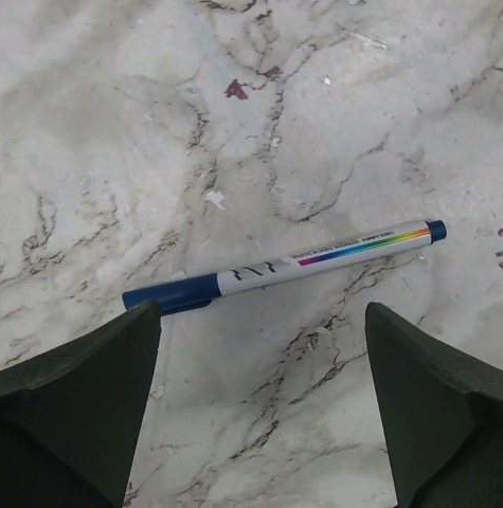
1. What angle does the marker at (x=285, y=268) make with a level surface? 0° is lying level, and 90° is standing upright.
3°
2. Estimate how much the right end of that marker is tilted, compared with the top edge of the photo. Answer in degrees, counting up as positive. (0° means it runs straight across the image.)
14
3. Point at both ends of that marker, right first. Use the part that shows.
(x=445, y=227) and (x=125, y=309)
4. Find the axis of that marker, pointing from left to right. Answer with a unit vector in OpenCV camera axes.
[0.97, -0.25, -0.05]
